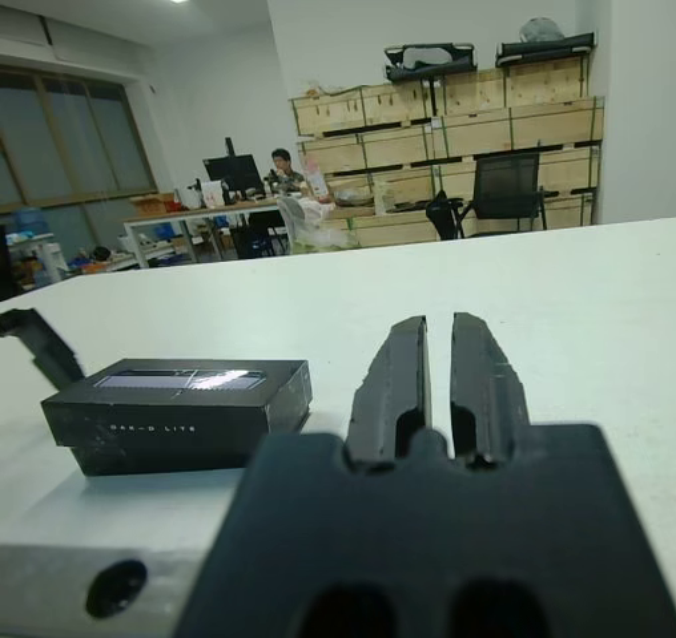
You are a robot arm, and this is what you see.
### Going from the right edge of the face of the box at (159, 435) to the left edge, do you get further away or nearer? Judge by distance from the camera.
further away

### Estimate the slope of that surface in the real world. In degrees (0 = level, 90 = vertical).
84°

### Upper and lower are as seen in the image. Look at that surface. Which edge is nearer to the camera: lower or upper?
upper

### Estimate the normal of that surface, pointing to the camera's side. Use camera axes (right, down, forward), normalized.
(-0.26, 0.26, -0.93)

